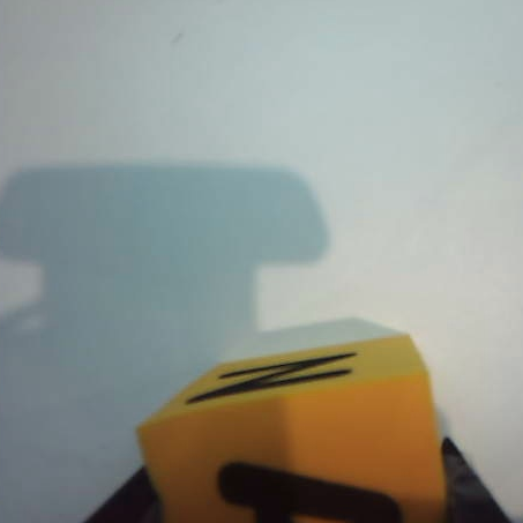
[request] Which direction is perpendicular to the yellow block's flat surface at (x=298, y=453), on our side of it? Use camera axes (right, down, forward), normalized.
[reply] (-0.18, 0.02, -0.98)
